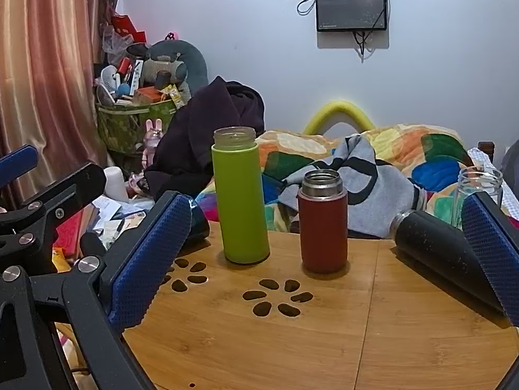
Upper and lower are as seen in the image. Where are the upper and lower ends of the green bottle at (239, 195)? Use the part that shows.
(231, 126) and (249, 263)
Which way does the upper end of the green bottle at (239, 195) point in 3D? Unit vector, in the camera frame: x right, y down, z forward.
x=-0.09, y=-0.92, z=-0.37
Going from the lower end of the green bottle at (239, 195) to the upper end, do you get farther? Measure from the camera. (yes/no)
No.
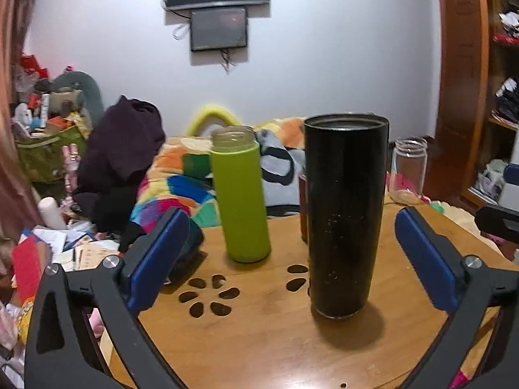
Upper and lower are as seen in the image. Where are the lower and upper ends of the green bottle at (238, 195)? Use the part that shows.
(249, 263) and (231, 126)
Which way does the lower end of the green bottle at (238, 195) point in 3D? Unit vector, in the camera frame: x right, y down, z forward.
x=0.08, y=0.90, z=0.43
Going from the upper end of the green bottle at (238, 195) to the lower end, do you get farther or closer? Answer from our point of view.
Farther.
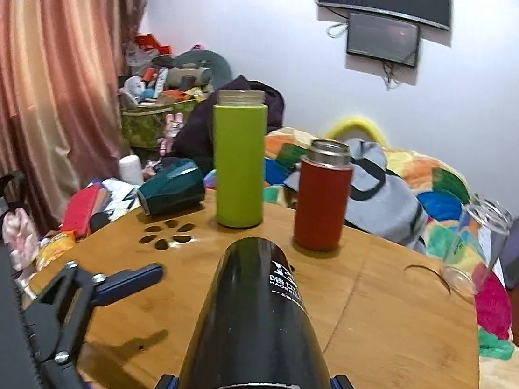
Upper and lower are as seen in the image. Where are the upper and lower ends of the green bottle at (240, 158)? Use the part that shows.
(242, 90) and (238, 227)
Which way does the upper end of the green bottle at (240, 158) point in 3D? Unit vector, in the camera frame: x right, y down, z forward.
x=0.05, y=-0.93, z=-0.37
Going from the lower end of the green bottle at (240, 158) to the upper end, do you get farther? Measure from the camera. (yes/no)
No.
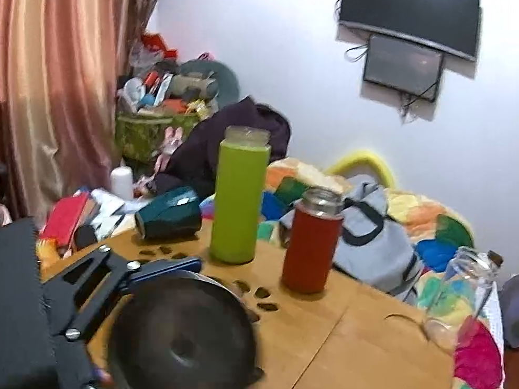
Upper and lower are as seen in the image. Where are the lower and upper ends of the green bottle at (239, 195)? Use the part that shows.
(232, 263) and (246, 127)
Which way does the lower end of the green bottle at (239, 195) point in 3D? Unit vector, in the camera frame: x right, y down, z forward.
x=-0.12, y=0.95, z=0.27
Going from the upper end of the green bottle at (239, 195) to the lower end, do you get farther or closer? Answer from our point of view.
Farther.
